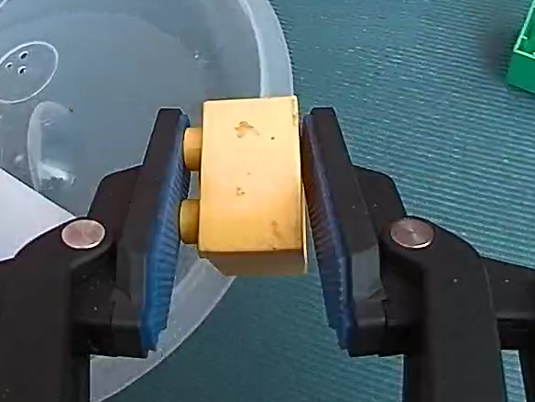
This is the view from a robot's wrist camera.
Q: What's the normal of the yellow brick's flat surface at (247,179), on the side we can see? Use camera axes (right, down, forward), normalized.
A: [-0.06, -0.37, -0.93]
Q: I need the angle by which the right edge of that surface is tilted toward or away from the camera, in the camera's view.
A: 6 degrees toward the camera
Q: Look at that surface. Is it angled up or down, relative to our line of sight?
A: Up
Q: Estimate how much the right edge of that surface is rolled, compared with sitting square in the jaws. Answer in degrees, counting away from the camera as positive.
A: -6
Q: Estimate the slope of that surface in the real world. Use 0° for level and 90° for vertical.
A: 7 degrees
